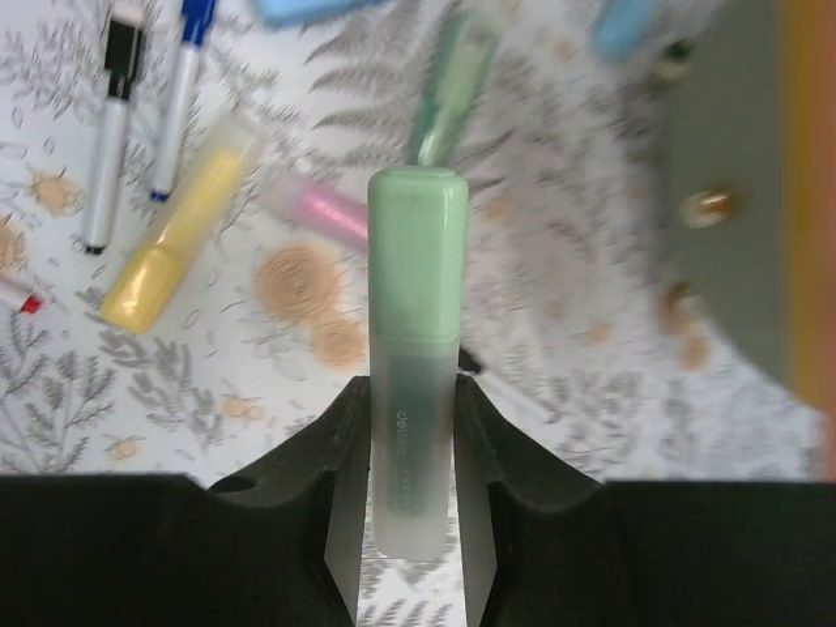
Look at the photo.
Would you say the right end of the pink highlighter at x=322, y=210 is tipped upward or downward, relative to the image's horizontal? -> down
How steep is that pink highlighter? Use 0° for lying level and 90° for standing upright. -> 2°
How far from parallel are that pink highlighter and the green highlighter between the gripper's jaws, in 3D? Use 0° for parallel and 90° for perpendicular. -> 64°
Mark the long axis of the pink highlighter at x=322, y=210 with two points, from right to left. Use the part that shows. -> x=375, y=235 and x=266, y=183
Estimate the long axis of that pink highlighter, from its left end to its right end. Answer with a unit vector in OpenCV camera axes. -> x=0.86, y=0.37, z=0.34
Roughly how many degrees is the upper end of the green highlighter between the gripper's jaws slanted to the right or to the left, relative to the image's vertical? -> right by 1°
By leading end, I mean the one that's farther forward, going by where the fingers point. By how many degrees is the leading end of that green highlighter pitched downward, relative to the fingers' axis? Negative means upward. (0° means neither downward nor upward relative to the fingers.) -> -58
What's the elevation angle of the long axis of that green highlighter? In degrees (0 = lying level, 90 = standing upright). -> 3°
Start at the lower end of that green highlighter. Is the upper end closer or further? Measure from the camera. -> closer
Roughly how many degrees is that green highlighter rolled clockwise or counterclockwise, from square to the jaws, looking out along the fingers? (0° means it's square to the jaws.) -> CW by 2°
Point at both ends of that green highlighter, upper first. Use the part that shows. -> x=418, y=168 and x=408, y=559
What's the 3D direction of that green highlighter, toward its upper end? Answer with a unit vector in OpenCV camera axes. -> x=0.03, y=-0.95, z=-0.30
